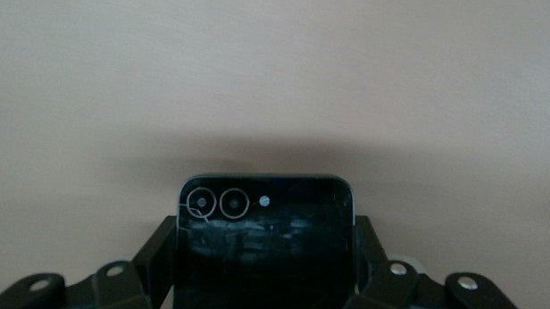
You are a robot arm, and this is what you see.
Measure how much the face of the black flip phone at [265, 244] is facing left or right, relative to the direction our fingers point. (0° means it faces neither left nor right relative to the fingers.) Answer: right by 1 degree
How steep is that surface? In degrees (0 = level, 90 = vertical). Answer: 12 degrees
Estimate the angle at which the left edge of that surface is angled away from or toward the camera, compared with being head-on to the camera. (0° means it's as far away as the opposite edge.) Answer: away from the camera by 3 degrees
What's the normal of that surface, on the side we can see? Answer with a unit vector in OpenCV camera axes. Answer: x=-0.02, y=-0.02, z=-1.00
